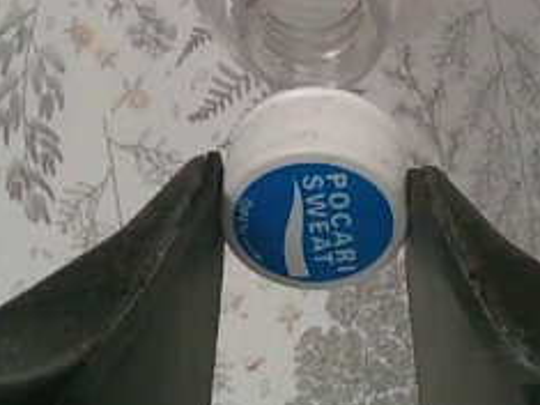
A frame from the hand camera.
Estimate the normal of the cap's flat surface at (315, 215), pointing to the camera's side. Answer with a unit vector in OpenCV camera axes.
x=-0.04, y=0.55, z=-0.83
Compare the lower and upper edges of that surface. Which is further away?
The lower edge.
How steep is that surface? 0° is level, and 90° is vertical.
47 deg.
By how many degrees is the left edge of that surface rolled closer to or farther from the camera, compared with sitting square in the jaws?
1 deg closer to the camera.
